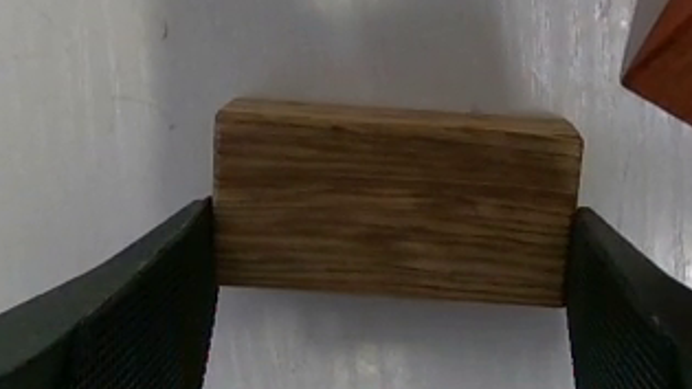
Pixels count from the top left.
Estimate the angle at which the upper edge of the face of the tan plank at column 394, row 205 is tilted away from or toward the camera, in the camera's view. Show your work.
Normal (right, down, forward): x=-0.11, y=0.26, z=-0.96
Result: toward by 16 degrees

